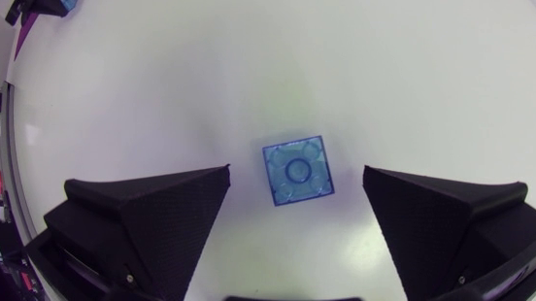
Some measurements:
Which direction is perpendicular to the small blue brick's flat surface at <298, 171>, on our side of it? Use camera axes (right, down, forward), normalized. [-0.13, -0.08, -0.99]
